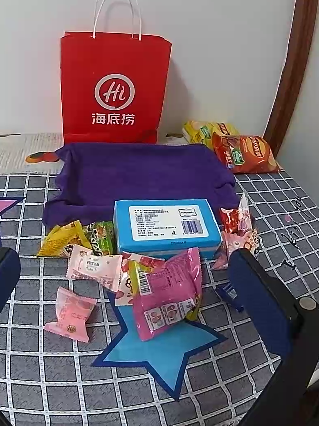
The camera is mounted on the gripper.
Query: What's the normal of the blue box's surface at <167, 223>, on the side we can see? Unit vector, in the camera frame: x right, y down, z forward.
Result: (0.18, -0.65, -0.74)
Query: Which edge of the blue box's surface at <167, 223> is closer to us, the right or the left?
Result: The left edge.
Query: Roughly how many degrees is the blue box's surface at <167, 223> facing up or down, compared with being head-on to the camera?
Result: Up by 39 deg.
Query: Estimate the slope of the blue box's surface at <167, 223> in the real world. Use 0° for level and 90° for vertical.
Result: 4 deg.
